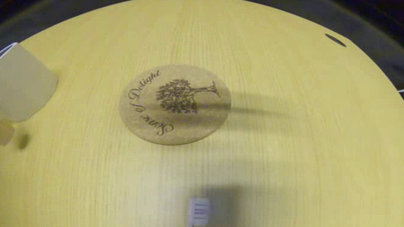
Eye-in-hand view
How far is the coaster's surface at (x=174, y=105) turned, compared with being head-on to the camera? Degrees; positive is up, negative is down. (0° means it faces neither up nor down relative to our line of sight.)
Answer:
31
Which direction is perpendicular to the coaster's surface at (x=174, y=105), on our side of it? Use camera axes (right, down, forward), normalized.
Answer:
(0.07, -0.48, -0.87)
